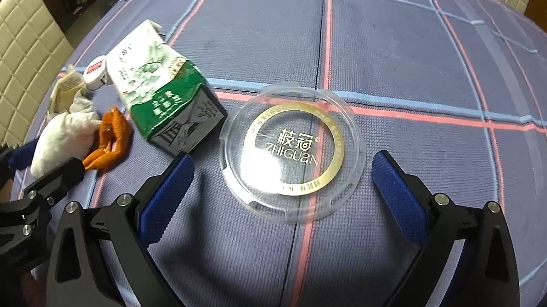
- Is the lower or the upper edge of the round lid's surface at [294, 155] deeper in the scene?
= Upper.
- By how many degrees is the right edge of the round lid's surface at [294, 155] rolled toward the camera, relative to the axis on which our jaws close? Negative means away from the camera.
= 2
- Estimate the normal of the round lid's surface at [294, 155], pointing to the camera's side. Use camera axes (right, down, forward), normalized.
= [-0.06, -0.34, -0.94]
